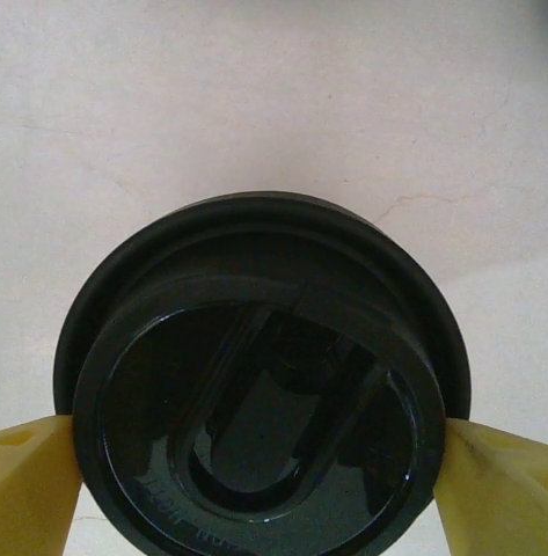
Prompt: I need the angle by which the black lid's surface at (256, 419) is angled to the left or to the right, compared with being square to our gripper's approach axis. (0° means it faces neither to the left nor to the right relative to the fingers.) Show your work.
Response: Normal (right, down, forward): (-0.02, 0.33, -0.94)
Fingers: (-0.03, -0.45, 0.89)
Result: Left by 3 degrees

